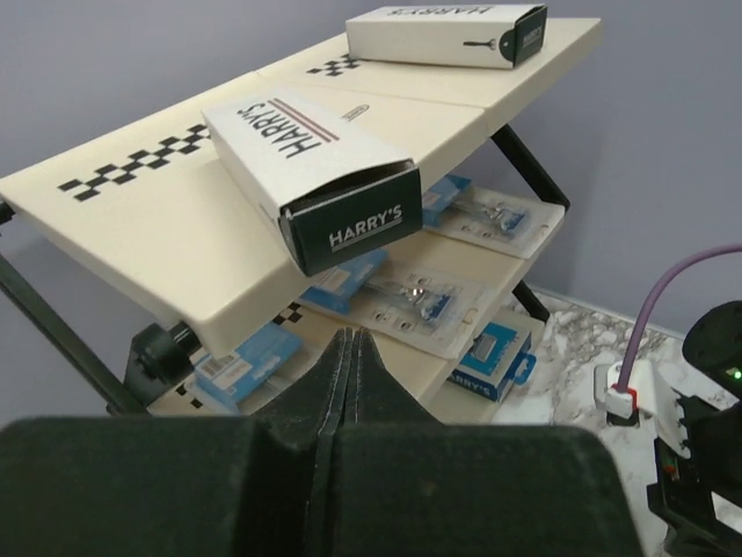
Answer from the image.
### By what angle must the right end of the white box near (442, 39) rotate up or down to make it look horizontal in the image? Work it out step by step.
Ends: right (542, 45); left (346, 34)
Result: Turn it up by 3 deg.

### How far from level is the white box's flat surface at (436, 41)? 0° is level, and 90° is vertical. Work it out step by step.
Normal (right, down, forward): [-0.62, 0.56, -0.55]
Up: [-0.13, -0.75, -0.64]
Result: 89 deg.

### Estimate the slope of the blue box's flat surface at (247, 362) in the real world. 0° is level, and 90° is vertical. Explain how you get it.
Normal (right, down, forward): [-0.11, -0.75, -0.65]
Up: [-0.13, -0.75, -0.64]
Result: 1 deg.

